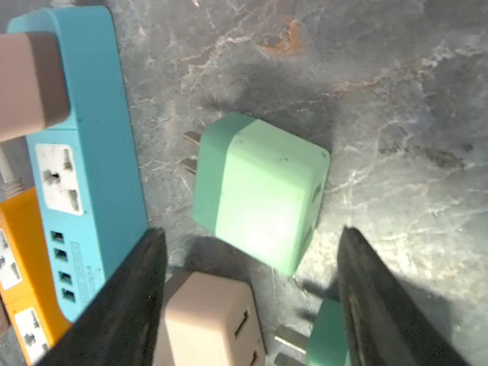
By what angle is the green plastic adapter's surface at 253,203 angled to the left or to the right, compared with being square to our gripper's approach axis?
29 degrees left.
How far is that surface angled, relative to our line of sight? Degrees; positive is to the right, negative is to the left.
-31
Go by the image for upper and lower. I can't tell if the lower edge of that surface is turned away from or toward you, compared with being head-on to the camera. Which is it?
Away.
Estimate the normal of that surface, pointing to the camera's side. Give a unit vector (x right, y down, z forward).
x=-0.47, y=0.43, z=-0.77
